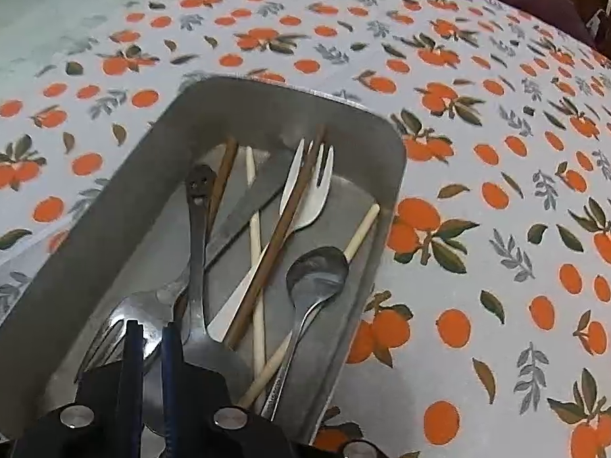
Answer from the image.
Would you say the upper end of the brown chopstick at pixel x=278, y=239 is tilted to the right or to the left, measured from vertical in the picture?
To the right

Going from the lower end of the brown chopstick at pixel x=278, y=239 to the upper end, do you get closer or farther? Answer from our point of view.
Farther

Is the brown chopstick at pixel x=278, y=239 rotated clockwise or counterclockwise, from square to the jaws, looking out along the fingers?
Clockwise

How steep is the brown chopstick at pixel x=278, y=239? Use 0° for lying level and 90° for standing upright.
7 deg

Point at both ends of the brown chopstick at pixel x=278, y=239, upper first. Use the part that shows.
x=323, y=129 and x=227, y=346

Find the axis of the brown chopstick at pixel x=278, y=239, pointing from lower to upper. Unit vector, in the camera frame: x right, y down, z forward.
[0.33, -0.81, 0.48]

